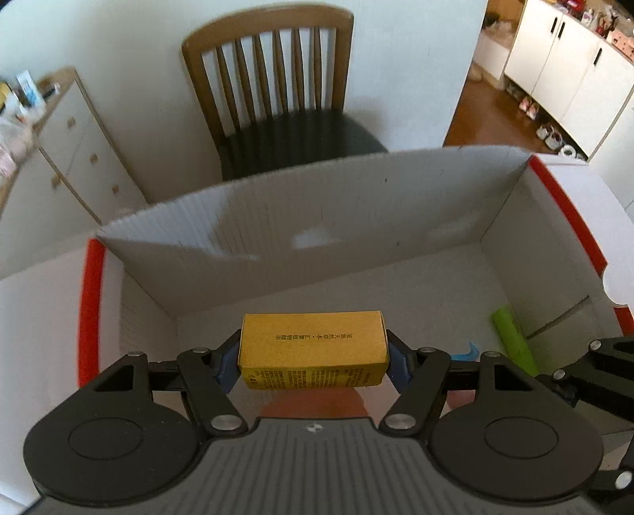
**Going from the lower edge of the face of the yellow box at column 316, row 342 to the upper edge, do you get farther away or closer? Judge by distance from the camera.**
Farther away

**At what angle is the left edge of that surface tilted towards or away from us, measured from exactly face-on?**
Towards by 1°

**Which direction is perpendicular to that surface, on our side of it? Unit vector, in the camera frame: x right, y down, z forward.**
[0.02, -0.69, -0.73]

